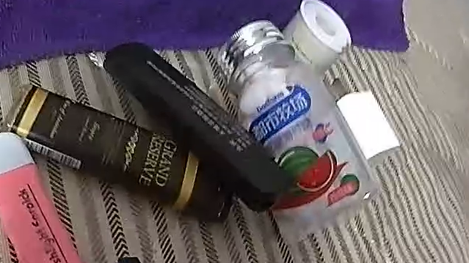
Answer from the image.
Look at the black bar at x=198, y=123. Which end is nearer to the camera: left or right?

Right.

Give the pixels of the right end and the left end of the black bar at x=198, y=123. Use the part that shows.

x=280, y=205 and x=111, y=46

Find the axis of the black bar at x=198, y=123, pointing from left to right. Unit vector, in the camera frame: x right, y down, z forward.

(0.72, 0.65, -0.23)

